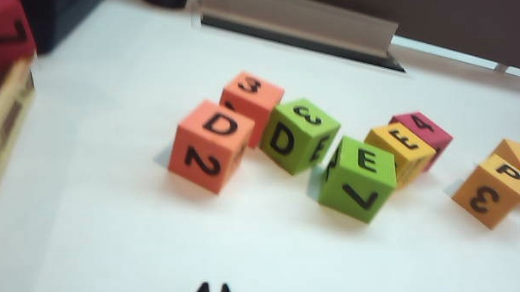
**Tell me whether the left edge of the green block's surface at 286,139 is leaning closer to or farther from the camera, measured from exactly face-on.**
Farther

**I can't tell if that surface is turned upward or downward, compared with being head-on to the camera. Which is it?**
Down

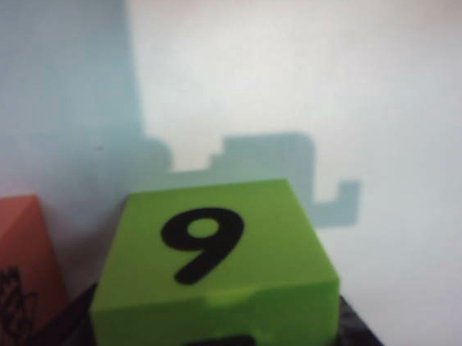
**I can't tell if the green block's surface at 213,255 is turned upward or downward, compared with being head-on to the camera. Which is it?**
Up

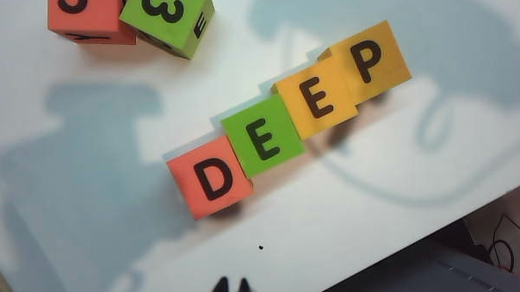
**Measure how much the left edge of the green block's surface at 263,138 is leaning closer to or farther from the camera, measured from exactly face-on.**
Closer by 3 deg

